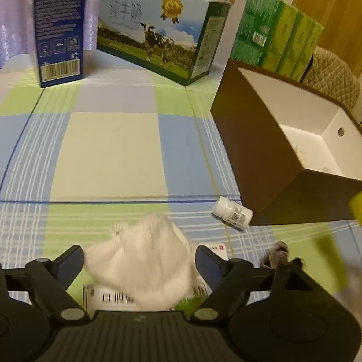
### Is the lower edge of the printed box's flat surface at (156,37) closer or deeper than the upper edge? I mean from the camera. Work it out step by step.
Normal (right, down, forward): x=-0.50, y=0.59, z=-0.63
Result: Deeper.

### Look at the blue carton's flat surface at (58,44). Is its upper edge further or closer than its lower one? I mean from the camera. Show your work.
Normal (right, down, forward): x=0.54, y=0.75, z=-0.38
Result: Closer.

